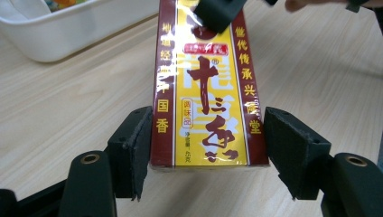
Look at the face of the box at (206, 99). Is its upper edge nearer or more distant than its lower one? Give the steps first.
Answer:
Normal (right, down, forward): (0.11, -0.40, -0.91)
Result: More distant.
